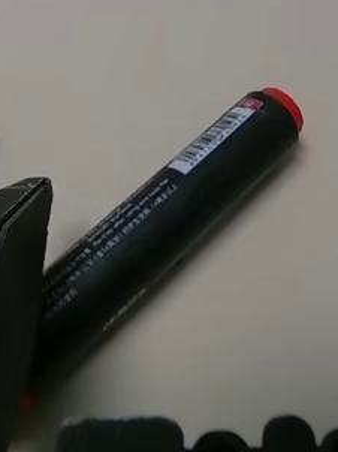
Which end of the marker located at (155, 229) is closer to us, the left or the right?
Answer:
Left.
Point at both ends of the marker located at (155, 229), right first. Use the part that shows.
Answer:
(289, 96) and (12, 371)
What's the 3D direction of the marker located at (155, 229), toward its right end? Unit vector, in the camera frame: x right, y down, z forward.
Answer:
[0.68, -0.68, 0.28]
